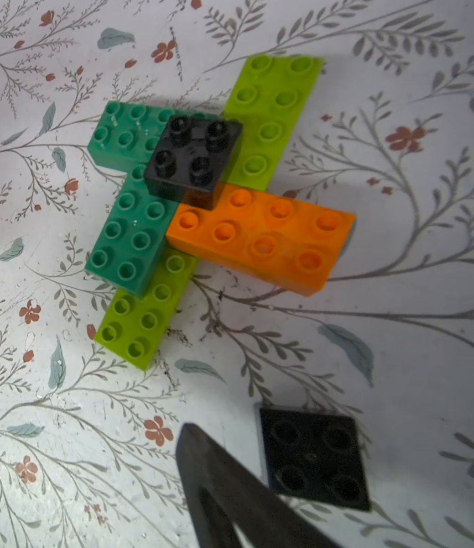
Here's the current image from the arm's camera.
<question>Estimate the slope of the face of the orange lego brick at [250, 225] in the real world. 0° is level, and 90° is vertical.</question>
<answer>1°</answer>
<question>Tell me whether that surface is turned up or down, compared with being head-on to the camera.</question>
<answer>up</answer>
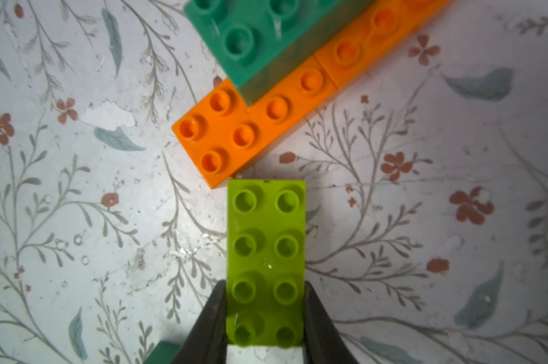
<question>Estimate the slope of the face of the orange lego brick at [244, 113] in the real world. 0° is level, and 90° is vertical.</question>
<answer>2°</answer>
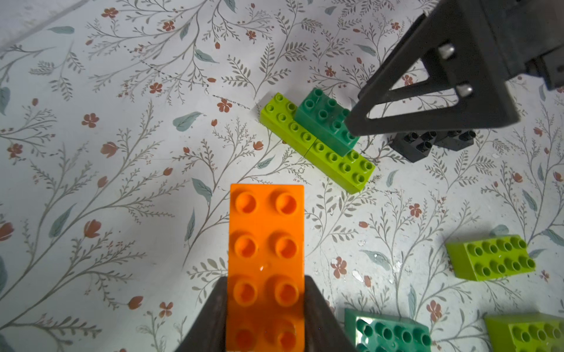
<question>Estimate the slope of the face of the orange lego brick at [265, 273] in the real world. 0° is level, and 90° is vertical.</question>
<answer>9°</answer>
